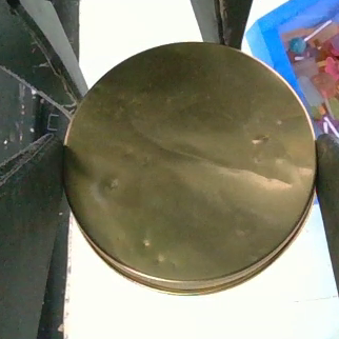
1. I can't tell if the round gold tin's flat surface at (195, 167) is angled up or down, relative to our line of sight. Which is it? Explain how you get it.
Normal (right, down, forward): x=-0.10, y=-0.27, z=-0.96
Result: Up
